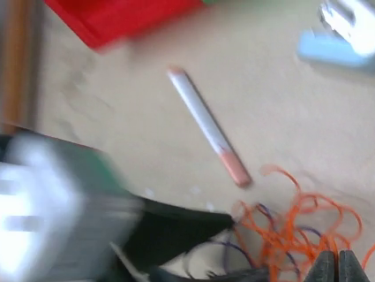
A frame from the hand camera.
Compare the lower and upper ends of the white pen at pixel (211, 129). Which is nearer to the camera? lower
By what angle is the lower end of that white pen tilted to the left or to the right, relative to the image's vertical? 32 deg right
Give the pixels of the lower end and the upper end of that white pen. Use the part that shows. (246, 186) and (171, 66)
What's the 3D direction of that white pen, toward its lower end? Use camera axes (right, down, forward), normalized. [0.42, 0.75, -0.51]
